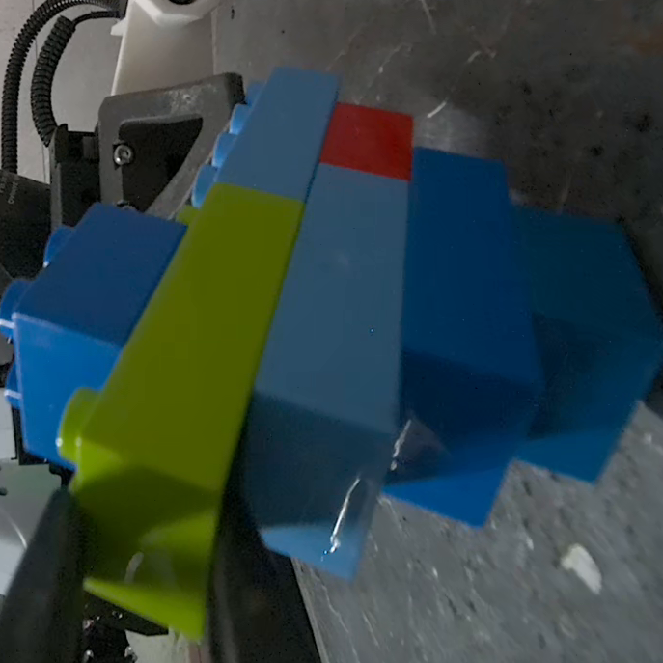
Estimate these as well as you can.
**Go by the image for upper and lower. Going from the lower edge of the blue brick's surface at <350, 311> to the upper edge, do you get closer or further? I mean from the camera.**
Further.

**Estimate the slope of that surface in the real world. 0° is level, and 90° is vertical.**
90°.

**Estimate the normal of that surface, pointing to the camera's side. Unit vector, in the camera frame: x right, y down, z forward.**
x=0.14, y=-0.72, z=-0.68

